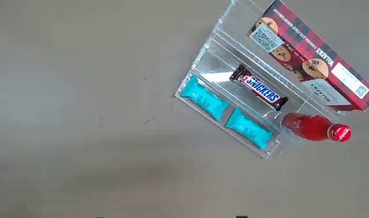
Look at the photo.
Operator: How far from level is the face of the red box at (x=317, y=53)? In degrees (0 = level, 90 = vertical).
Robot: 1 deg
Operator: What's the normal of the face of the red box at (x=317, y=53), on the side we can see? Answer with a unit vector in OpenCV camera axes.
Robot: x=0.00, y=0.01, z=-1.00
